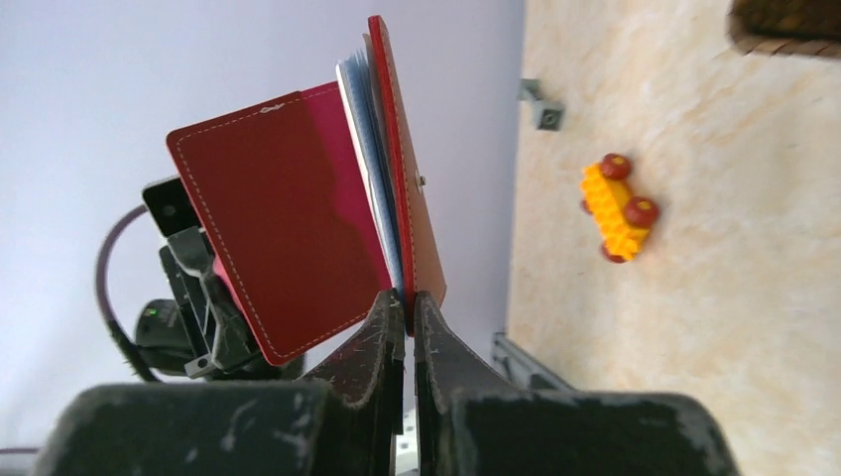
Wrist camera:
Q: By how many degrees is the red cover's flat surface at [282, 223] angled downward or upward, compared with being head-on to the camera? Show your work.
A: Normal (right, down, forward): x=0.27, y=0.14, z=-0.95
Result: 6 deg downward.
